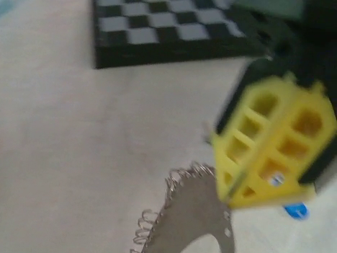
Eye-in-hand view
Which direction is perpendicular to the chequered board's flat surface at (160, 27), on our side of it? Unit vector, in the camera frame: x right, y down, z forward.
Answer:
x=0.13, y=-0.66, z=-0.74
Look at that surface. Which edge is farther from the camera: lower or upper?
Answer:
The upper edge.
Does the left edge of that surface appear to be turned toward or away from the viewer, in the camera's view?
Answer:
Toward the viewer.
